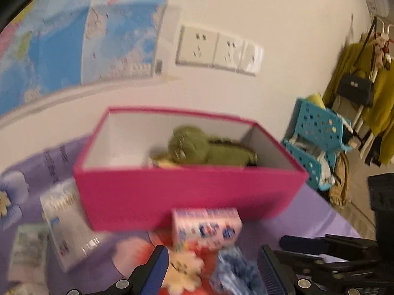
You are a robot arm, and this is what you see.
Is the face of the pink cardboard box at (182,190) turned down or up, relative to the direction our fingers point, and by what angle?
34° down
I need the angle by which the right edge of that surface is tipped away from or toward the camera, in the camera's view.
13° away from the camera
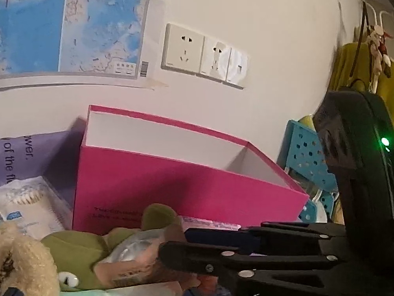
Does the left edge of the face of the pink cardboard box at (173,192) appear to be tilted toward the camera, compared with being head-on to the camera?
yes
